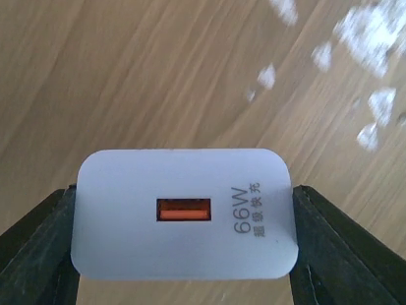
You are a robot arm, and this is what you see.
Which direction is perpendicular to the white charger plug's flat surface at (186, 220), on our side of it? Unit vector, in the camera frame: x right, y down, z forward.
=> [0.04, -0.21, -0.98]
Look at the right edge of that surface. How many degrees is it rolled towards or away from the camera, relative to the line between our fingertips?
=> 0 deg
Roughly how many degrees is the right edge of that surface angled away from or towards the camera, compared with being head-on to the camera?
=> 0 deg
